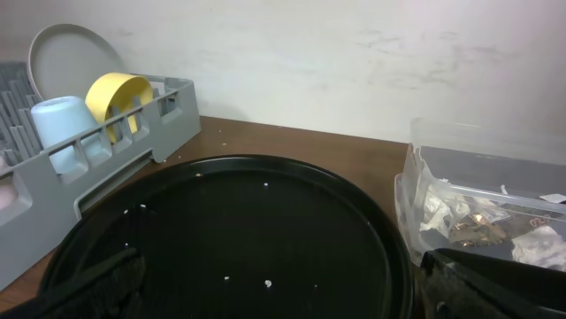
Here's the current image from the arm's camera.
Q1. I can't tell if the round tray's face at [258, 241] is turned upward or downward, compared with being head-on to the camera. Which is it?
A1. Upward.

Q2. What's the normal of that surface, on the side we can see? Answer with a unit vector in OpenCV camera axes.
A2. (0.04, -0.87, -0.49)

